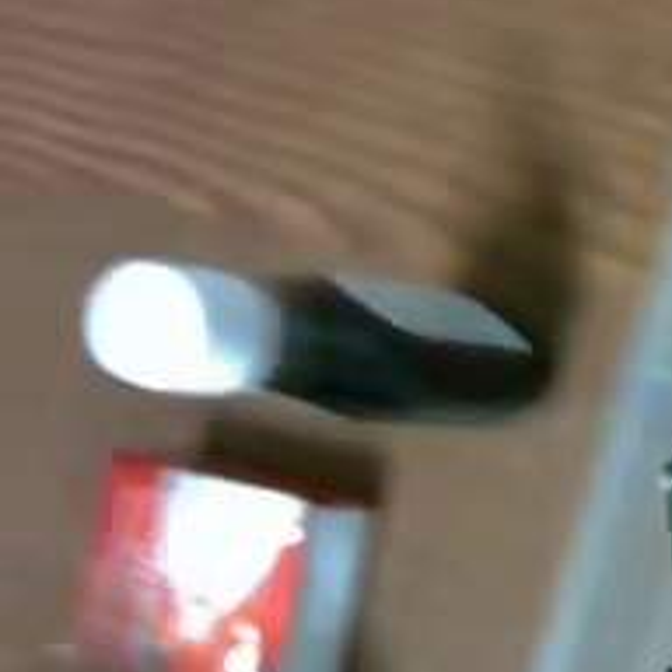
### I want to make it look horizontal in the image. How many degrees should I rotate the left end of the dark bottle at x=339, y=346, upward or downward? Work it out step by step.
Ends: left x=83, y=316; right x=549, y=371
Result: turn it downward by 7 degrees

